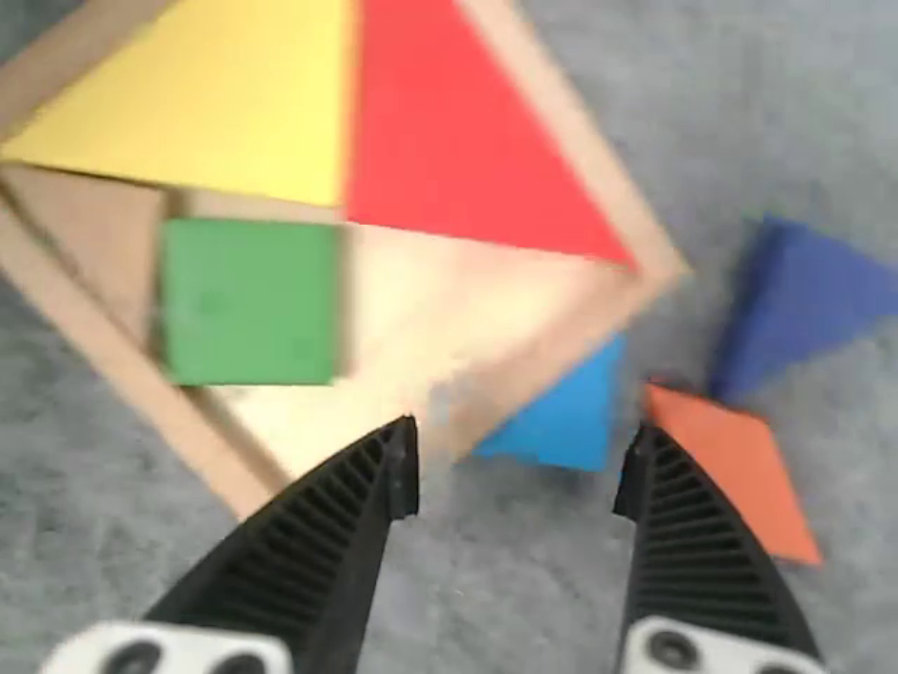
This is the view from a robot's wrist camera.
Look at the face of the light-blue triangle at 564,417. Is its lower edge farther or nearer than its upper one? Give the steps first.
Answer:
Normal (right, down, forward): [0.06, 0.11, -0.99]
Result: farther
